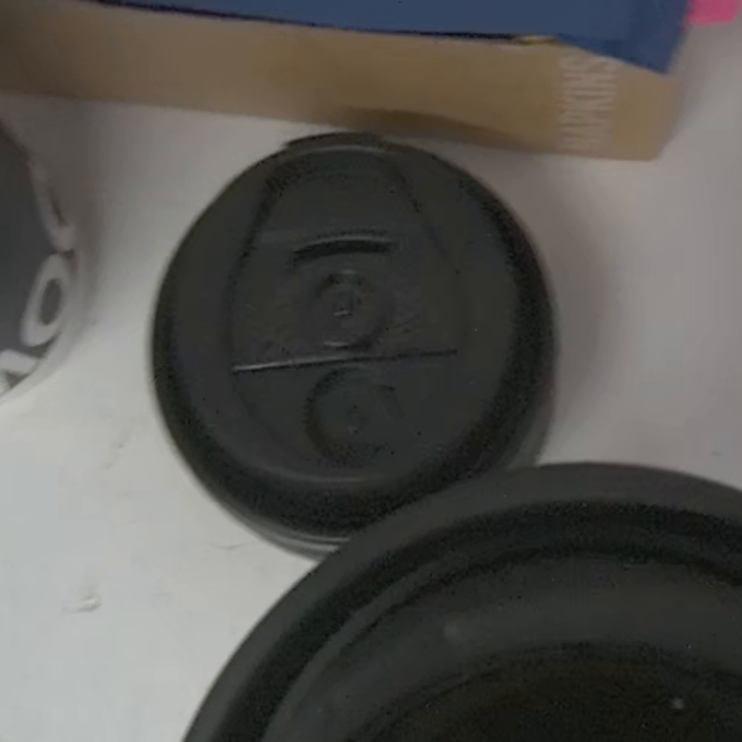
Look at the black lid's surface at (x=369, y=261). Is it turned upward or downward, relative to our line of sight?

up

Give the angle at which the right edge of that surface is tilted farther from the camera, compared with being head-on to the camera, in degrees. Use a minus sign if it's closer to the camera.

-2

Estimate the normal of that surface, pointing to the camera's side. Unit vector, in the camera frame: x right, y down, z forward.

[-0.04, -0.25, -0.97]

